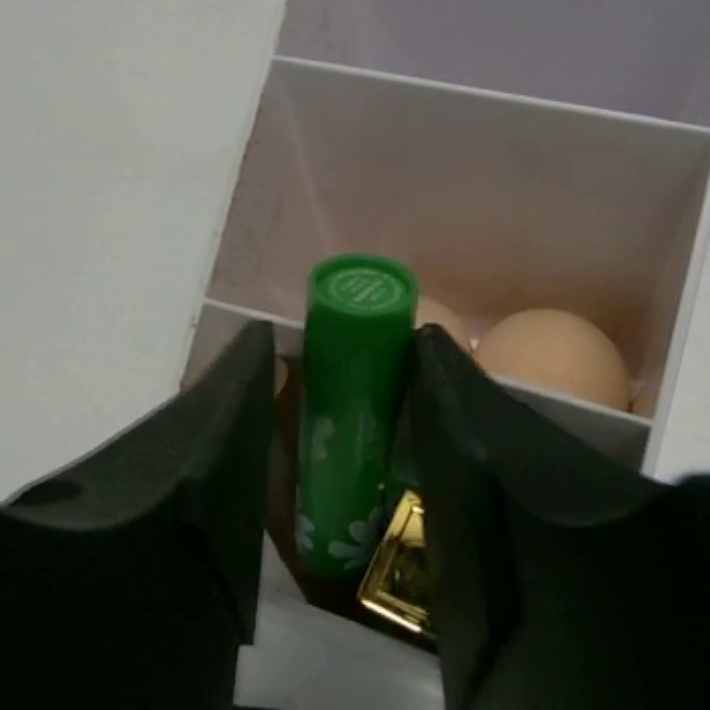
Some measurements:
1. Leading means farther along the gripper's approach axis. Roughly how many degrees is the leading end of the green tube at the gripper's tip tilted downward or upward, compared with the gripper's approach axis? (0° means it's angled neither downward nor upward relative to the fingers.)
62° up
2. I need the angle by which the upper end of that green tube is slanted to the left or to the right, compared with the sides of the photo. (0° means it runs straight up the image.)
5° right
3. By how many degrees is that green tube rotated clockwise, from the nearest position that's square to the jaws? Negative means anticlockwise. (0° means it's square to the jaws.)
5
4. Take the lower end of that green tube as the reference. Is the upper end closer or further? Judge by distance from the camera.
Closer
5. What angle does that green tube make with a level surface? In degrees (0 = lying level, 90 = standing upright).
53°
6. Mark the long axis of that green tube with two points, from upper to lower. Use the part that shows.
x=364, y=254 and x=335, y=577
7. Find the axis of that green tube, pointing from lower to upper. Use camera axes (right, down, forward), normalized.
x=0.08, y=-0.87, z=-0.49
